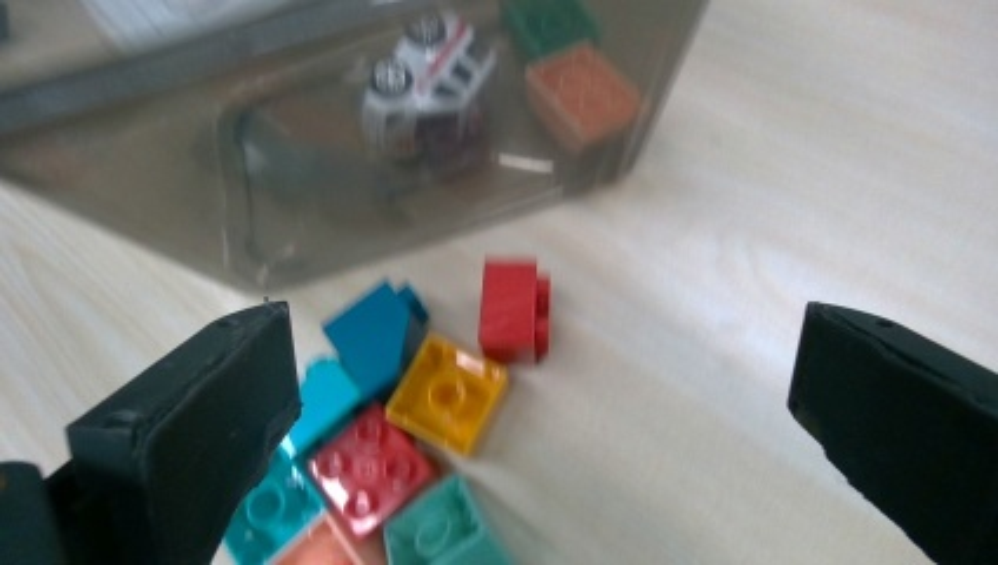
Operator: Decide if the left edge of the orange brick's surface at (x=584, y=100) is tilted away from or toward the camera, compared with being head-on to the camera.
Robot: Toward the camera.
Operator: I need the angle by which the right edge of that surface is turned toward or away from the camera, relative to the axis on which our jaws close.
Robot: 21° away from the camera.
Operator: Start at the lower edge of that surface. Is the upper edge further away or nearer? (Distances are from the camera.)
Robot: Nearer.
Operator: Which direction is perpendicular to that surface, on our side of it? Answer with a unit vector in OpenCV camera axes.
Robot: x=0.35, y=0.88, z=-0.31
